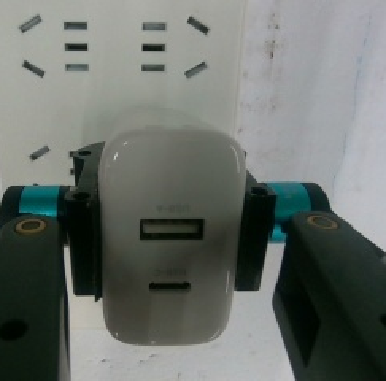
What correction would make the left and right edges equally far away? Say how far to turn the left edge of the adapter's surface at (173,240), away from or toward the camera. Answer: Turn it away from the camera by 8 degrees.
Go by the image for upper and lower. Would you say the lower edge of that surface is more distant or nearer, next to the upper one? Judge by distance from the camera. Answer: More distant.
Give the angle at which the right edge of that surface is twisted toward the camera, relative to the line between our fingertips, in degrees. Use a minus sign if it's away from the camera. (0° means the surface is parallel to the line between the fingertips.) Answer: 0
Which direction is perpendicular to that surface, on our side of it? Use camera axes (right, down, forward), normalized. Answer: x=0.18, y=0.30, z=-0.94
